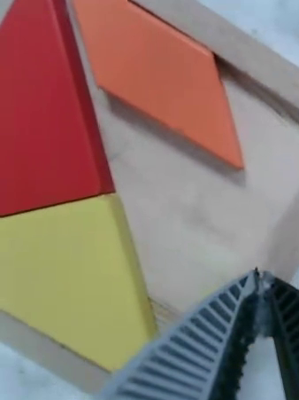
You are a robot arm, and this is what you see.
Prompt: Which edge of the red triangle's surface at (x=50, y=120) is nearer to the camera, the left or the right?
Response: right

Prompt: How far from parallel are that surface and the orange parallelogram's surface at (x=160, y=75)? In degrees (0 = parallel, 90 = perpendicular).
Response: 1°

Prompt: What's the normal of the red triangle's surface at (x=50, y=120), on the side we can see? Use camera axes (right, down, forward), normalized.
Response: [-0.33, 0.17, -0.93]

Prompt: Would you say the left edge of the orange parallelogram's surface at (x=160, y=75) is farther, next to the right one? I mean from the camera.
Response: yes

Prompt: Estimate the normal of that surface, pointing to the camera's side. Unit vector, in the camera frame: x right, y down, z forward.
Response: [-0.32, 0.18, -0.93]

